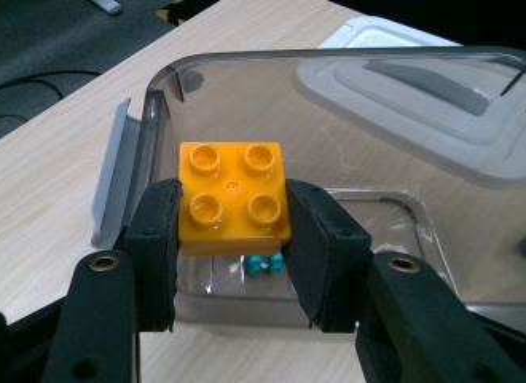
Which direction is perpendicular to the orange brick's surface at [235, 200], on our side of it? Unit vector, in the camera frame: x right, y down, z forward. x=0.18, y=-0.43, z=-0.88
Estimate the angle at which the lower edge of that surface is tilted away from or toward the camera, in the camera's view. 24 deg toward
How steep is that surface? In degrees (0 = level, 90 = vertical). 9 deg
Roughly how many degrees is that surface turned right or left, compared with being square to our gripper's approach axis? 2 deg right
